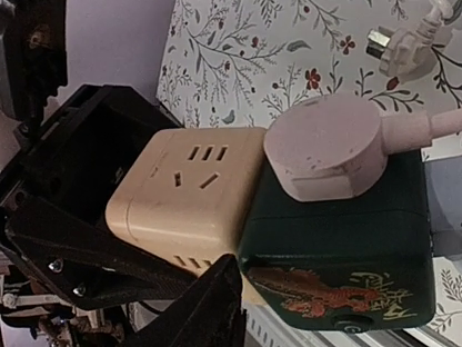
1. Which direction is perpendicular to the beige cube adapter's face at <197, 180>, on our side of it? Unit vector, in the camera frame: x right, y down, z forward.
(-0.33, -0.68, -0.66)
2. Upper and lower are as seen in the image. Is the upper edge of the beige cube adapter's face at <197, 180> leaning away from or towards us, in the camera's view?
Away
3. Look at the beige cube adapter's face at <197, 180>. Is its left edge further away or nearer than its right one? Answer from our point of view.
Further away
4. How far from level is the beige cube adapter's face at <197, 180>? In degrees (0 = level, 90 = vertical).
55°
